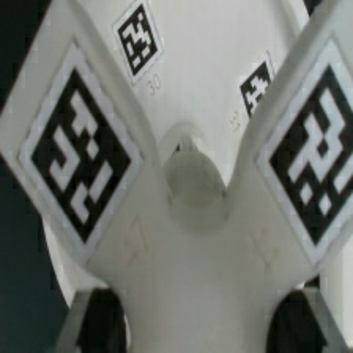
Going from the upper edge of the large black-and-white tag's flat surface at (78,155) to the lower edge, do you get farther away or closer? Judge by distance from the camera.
farther away
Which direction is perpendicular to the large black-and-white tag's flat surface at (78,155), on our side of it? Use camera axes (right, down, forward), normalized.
(0.03, 0.32, -0.95)
